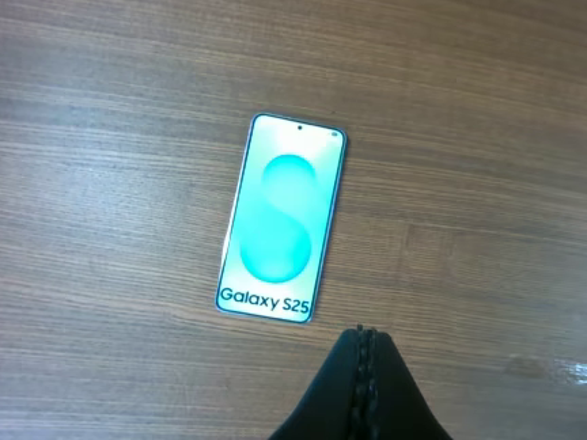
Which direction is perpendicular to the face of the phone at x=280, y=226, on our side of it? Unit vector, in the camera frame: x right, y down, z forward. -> x=-0.07, y=0.00, z=-1.00
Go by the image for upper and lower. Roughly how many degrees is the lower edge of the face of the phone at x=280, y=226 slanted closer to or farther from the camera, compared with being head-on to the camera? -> Farther by 1°
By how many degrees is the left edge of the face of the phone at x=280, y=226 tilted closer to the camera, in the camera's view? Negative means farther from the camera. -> -6
